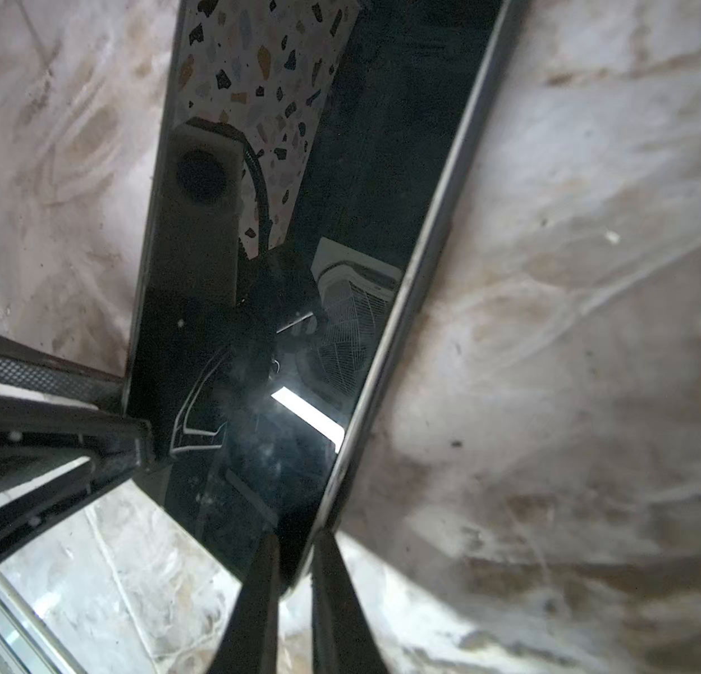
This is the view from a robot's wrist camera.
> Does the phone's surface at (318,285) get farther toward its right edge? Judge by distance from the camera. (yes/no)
no
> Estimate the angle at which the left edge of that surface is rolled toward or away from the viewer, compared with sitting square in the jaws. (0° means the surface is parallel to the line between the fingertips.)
25 deg away
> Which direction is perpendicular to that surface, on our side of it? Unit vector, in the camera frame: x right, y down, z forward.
(-0.28, 0.12, -0.95)
